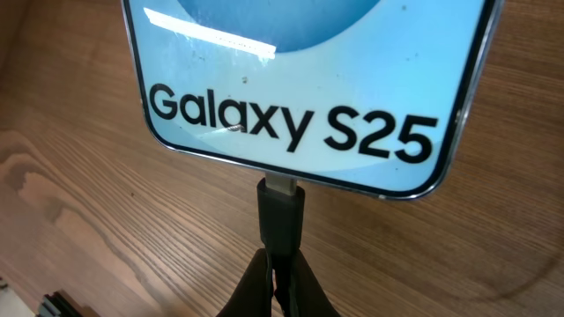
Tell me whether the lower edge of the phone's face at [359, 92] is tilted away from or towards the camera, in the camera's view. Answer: Away
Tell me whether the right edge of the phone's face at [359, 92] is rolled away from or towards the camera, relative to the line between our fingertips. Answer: Towards
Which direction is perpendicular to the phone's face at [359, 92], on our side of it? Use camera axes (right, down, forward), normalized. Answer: [-0.31, 0.36, -0.88]
